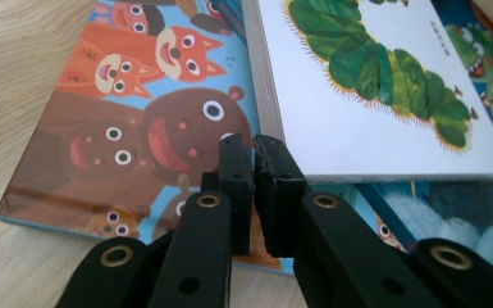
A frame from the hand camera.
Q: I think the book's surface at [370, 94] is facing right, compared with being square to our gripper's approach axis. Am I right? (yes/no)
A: Yes
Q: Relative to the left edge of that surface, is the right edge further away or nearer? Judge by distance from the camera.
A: Further away
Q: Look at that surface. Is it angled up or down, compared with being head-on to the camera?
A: Up
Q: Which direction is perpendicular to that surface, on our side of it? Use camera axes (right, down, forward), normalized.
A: [0.33, -0.37, -0.87]
